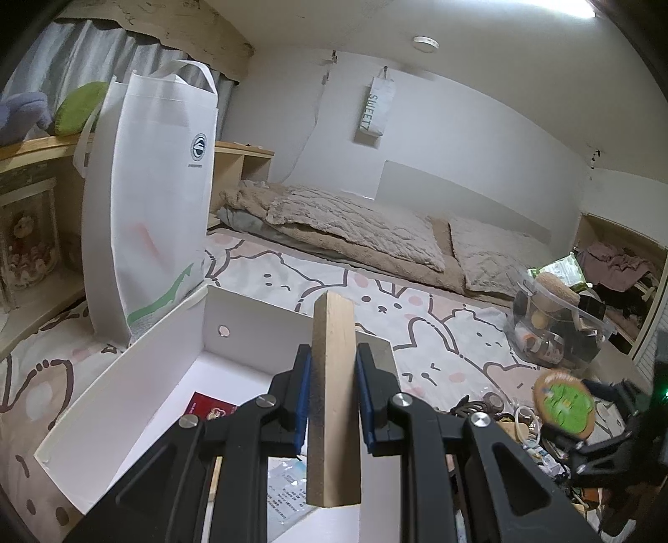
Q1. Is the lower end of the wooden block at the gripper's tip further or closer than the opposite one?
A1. Closer

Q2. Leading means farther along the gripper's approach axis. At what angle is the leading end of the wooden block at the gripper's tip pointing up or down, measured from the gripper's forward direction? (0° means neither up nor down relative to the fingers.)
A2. Up by 33°

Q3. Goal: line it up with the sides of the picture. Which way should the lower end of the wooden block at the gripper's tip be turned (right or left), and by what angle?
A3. 0°

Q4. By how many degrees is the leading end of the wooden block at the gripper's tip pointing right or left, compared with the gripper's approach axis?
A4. 0°

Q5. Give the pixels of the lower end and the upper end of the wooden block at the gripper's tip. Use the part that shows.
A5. x=334, y=507 and x=332, y=291

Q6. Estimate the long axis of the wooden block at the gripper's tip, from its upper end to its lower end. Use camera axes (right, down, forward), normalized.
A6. [0.01, 0.70, -0.71]

